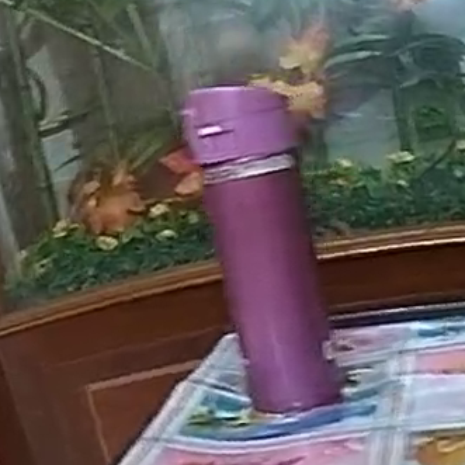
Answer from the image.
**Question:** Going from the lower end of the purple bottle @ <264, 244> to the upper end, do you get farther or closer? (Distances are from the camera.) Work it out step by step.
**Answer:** Ends: upper <229, 81>; lower <301, 410>
Axis, lower to upper (right, down, forward): [-0.23, -0.97, -0.11]
Result: Closer.

